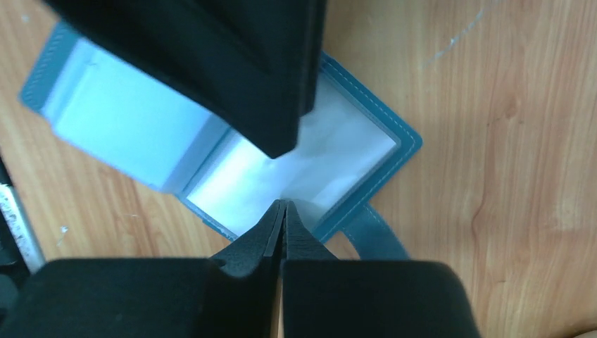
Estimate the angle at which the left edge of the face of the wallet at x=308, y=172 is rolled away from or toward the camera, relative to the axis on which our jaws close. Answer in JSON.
{"direction": "away", "degrees": 2}

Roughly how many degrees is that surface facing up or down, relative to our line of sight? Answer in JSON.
{"direction": "down", "degrees": 18}

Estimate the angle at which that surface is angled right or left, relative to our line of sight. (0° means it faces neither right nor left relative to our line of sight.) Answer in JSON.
{"direction": "none", "degrees": 0}

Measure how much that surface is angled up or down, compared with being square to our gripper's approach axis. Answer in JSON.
{"direction": "up", "degrees": 33}

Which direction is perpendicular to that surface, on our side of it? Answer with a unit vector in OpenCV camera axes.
(-0.03, 0.29, -0.96)

